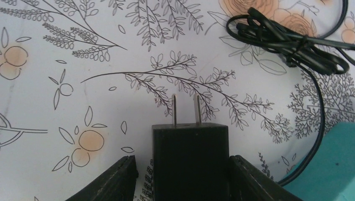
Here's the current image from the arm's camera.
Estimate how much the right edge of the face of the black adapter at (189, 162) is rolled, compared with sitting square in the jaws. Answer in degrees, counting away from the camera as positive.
10

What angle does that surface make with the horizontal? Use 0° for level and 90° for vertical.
2 degrees

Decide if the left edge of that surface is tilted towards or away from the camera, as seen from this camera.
towards

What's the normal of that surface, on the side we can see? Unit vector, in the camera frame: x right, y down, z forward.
x=0.14, y=-0.05, z=-0.99

